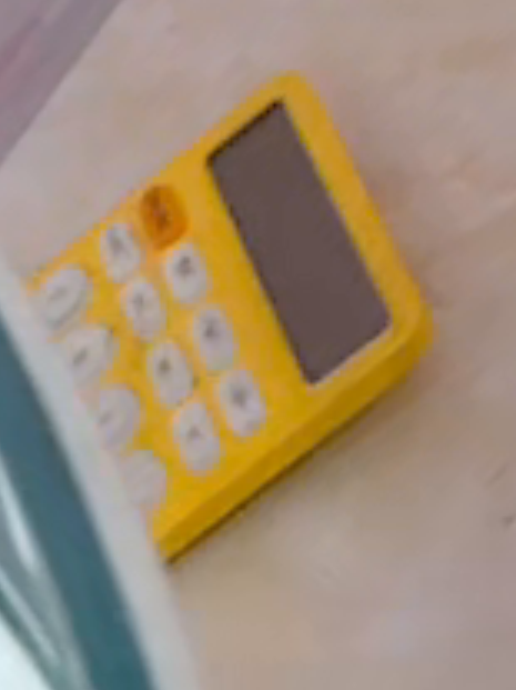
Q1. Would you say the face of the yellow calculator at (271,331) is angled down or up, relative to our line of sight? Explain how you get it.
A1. Normal (right, down, forward): (-0.51, -0.53, -0.68)
Result: up

